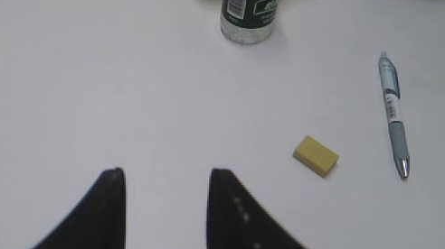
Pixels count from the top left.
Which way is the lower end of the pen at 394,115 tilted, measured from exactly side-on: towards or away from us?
Towards us.
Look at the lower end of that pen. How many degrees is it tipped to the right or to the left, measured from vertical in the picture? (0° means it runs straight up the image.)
9 degrees to the right.
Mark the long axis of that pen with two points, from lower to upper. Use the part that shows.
404,179 and 385,52
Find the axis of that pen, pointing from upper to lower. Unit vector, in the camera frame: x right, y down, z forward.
x=-0.13, y=0.80, z=-0.58
